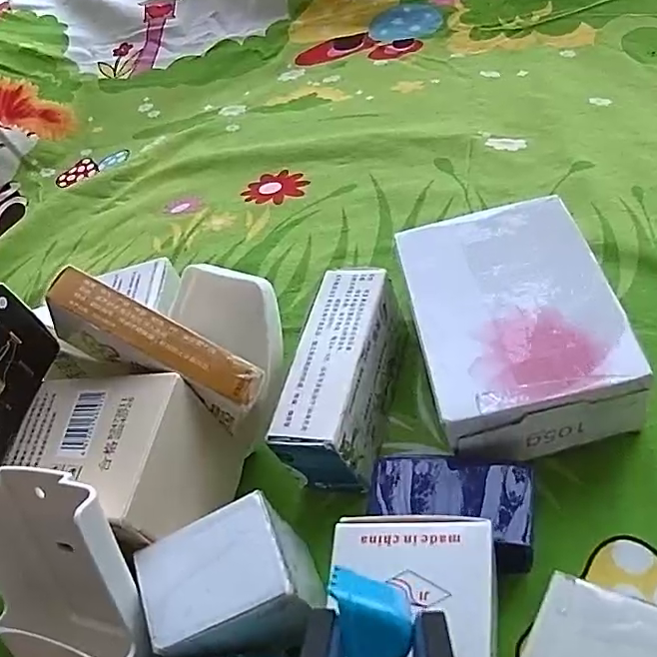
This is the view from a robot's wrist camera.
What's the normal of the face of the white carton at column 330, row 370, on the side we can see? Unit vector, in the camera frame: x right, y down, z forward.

[-0.30, -0.64, -0.71]

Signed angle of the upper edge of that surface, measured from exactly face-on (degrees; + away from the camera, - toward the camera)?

38

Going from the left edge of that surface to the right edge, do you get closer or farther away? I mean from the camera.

closer

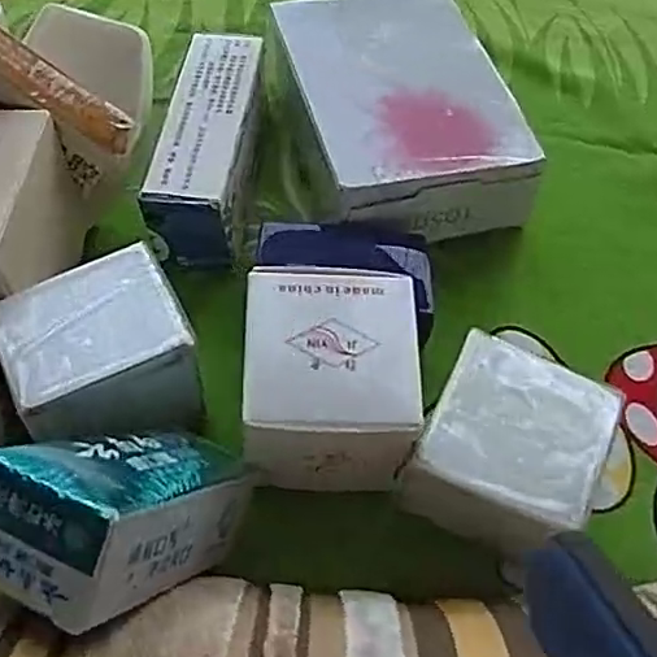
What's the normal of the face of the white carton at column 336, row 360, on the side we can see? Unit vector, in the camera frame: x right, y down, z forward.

[0.10, -0.49, -0.87]

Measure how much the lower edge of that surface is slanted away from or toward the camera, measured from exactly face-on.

27 deg toward

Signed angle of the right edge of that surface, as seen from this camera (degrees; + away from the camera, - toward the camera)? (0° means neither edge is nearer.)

7

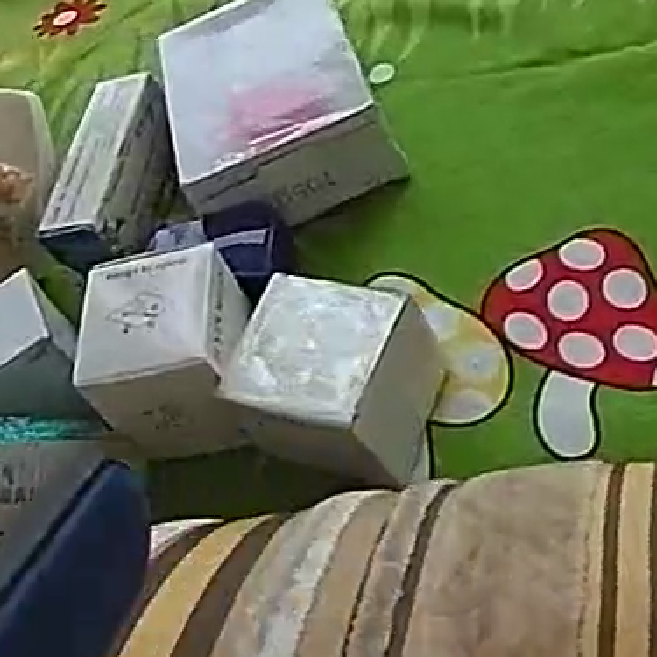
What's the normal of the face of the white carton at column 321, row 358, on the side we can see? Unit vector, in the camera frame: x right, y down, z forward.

[-0.41, -0.55, -0.73]

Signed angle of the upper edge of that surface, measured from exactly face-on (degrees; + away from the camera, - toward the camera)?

35

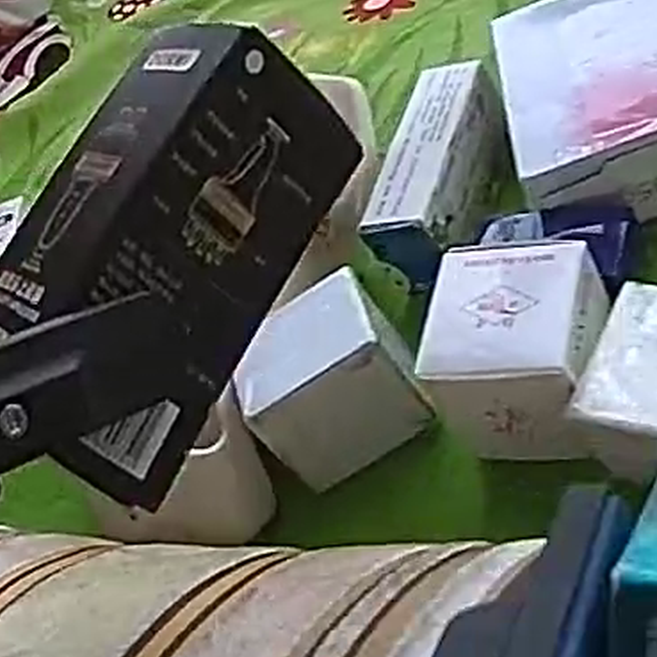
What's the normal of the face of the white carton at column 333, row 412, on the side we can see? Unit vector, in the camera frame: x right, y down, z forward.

[0.23, 0.59, -0.78]

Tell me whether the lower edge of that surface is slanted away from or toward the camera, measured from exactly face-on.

away

